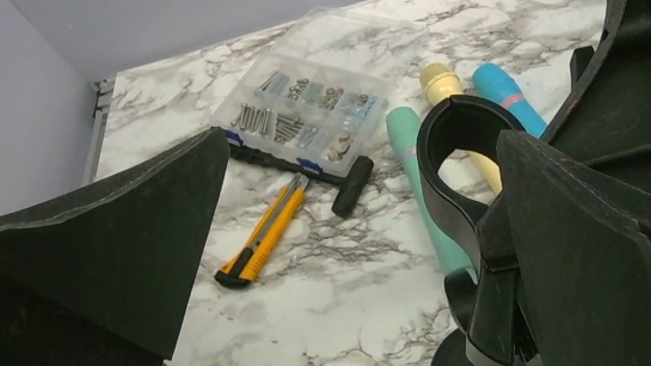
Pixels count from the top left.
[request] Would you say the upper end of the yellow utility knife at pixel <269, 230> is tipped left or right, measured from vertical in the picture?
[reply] Right
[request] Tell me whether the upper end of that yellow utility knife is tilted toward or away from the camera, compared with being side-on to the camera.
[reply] Away
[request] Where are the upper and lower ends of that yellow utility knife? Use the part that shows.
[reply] <304, 175> and <230, 290>
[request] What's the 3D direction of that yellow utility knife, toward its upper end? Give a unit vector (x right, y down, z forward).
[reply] [0.49, -0.79, 0.37]
